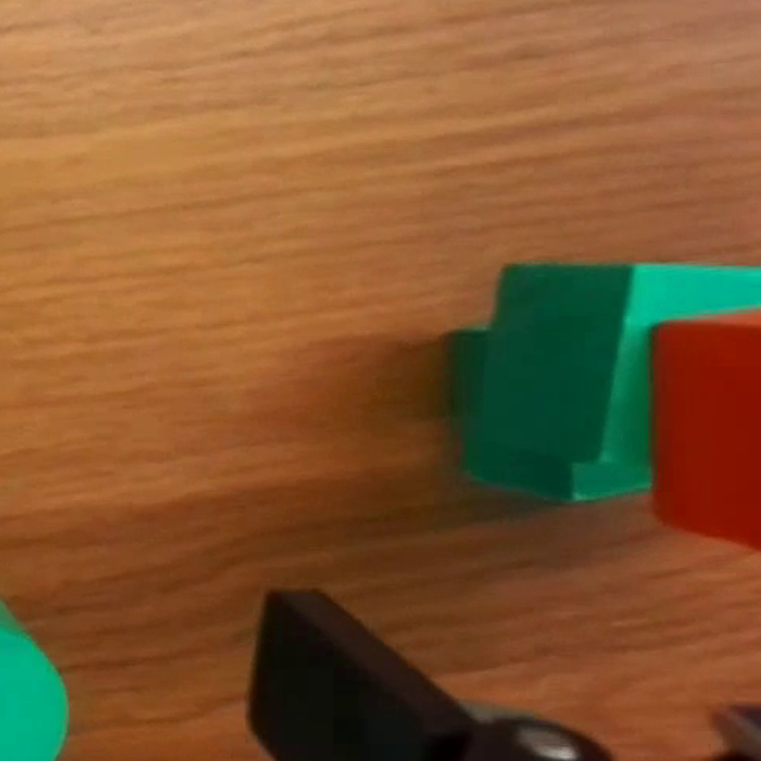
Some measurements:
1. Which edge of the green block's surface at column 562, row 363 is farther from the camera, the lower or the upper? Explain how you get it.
Normal (right, down, forward): (-0.89, -0.08, -0.44)
Result: the upper edge
